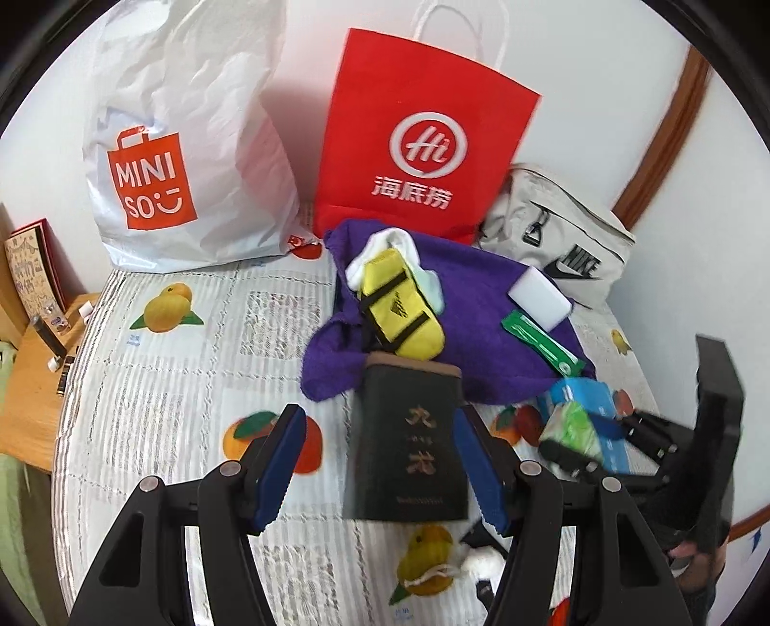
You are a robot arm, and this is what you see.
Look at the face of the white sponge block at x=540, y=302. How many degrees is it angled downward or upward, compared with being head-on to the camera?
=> 22° down
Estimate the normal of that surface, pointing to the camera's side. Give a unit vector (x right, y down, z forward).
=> x=-0.53, y=0.40, z=-0.75
